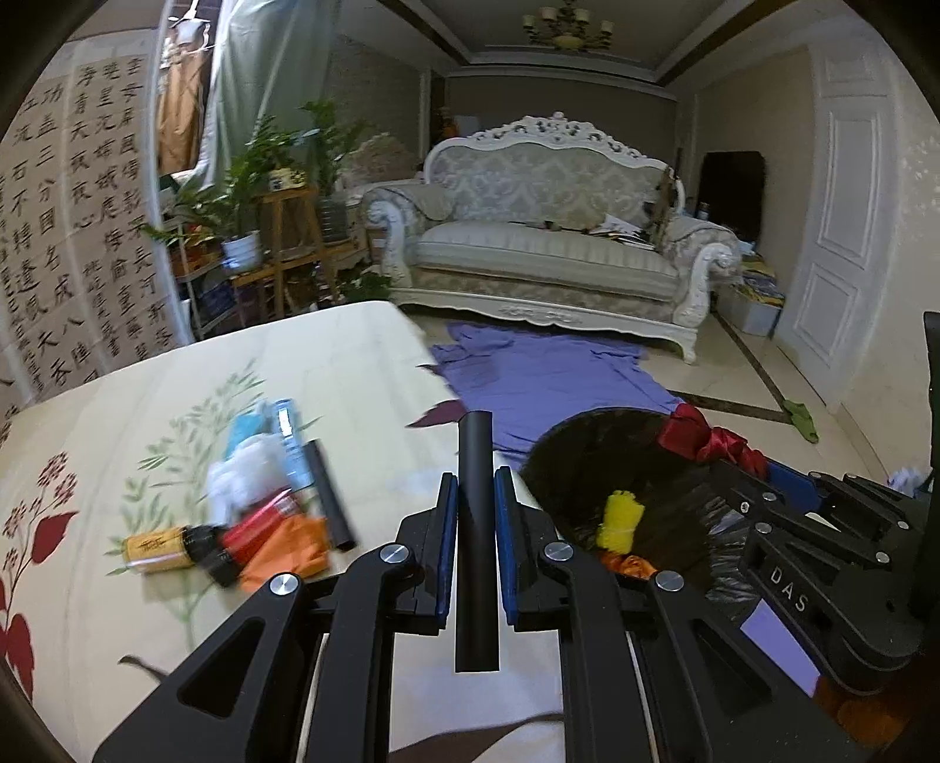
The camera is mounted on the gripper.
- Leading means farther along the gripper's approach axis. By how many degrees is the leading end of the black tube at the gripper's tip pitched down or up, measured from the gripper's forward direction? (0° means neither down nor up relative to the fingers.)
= Up by 31°.
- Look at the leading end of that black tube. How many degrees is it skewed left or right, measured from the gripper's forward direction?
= 0°.
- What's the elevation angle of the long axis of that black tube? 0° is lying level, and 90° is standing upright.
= 9°.
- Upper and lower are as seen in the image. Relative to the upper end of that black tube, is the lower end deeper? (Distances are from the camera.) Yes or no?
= No.
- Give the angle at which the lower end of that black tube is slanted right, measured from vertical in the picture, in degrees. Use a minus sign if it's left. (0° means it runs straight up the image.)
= 1
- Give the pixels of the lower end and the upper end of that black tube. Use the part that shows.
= x=479, y=672 and x=475, y=411
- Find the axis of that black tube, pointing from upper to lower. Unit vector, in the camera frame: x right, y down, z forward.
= x=0.00, y=0.70, z=-0.71
